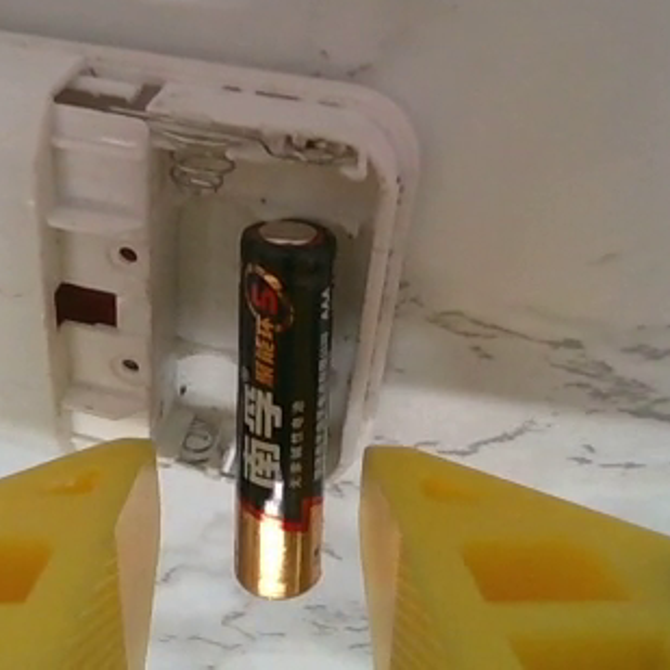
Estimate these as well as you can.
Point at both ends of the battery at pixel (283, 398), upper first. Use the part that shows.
(291, 220) and (275, 596)
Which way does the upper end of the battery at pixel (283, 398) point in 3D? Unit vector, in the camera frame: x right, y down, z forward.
[0.06, -0.86, -0.51]
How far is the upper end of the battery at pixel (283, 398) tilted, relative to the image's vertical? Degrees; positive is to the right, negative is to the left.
2
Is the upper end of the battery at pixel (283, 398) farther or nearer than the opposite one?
nearer
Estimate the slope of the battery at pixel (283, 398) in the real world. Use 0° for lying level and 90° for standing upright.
7°
